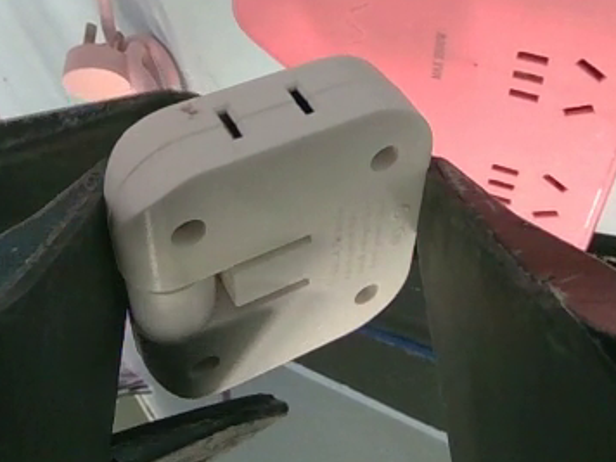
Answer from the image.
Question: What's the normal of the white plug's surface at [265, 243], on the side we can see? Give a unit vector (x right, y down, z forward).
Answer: (0.43, 0.67, -0.61)

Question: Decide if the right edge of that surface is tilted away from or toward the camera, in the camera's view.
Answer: away

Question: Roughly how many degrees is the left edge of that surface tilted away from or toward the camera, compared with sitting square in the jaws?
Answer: toward by 24 degrees

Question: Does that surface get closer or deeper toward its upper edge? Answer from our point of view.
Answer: closer

